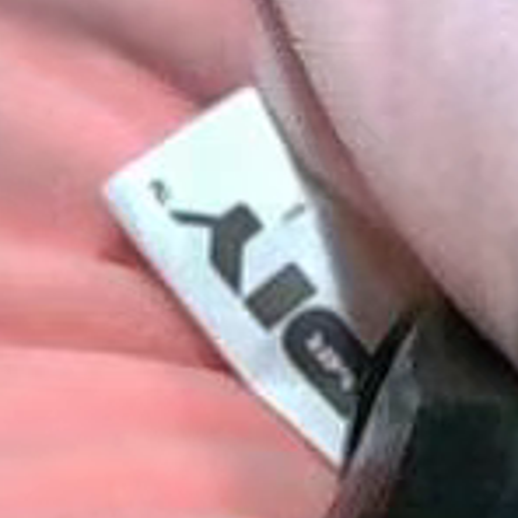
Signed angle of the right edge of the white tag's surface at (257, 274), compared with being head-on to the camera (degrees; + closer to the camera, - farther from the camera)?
18
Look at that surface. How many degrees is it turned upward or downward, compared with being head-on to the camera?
18° upward
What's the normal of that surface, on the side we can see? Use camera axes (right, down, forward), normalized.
x=-0.30, y=-0.30, z=-0.91
